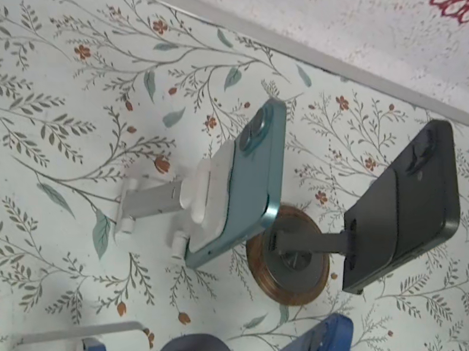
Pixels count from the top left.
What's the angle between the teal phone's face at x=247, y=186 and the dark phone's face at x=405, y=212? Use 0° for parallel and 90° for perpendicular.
18°

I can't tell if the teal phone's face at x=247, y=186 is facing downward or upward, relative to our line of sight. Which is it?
Upward

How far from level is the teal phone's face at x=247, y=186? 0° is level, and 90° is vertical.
85°

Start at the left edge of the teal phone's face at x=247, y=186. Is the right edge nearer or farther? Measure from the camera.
Nearer

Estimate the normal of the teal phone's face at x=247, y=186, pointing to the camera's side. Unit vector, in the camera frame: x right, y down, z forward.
x=-0.91, y=-0.23, z=-0.35

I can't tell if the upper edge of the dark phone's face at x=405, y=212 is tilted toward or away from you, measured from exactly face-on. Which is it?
Away from me

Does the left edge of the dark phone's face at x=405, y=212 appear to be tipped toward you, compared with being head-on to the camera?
No

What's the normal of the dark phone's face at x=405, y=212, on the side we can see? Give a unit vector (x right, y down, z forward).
x=-0.99, y=-0.14, z=-0.06

